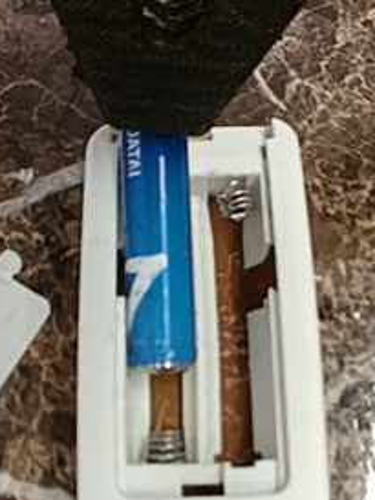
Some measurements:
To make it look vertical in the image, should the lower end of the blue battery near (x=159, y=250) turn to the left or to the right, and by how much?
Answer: Turn it left by 2 deg
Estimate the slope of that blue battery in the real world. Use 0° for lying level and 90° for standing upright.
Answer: 15 deg
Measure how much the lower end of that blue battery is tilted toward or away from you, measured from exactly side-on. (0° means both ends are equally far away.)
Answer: Toward by 12 deg
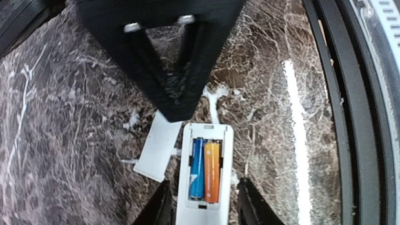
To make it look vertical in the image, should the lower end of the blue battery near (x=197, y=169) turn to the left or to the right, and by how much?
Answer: Turn it right by 1 deg
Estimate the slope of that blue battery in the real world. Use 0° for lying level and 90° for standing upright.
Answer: 0 deg
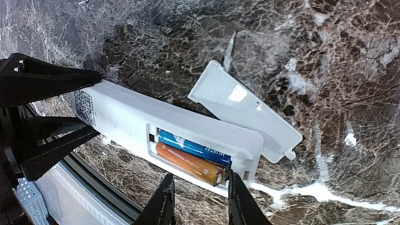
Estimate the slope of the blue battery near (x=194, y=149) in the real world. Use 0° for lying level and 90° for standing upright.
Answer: 0 deg
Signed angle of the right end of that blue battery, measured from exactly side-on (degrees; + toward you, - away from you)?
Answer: 21
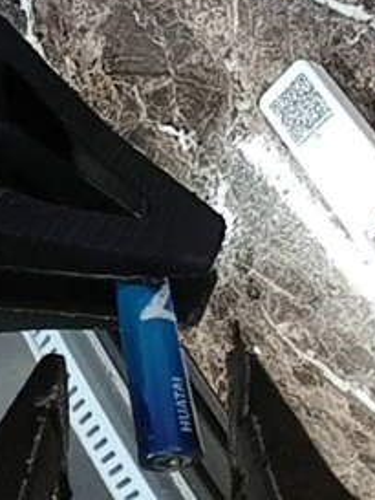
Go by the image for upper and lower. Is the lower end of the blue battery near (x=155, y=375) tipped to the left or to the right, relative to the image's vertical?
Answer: Right
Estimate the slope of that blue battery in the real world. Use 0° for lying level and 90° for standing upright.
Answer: 16 deg
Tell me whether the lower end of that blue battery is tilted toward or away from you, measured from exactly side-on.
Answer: Toward
